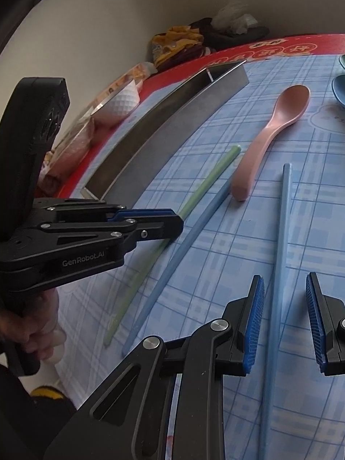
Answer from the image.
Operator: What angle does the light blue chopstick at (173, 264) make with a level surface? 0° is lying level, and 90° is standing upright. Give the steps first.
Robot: Ends: upper (234, 178); lower (122, 355)
Axis, lower to upper (right, down, forward): x=0.59, y=-0.81, z=0.01
Up: x=-0.60, y=-0.47, z=-0.65
Result: 2°
